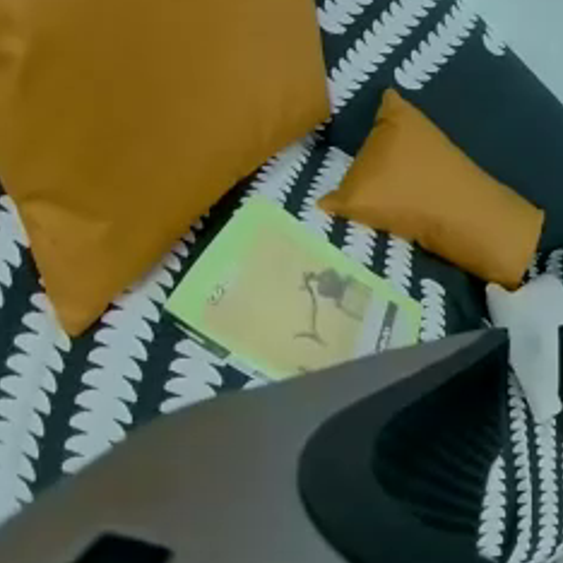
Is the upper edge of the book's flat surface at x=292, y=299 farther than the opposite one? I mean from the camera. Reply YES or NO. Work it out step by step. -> Normal (right, down, forward): [0.36, -0.33, -0.87]
Result: YES
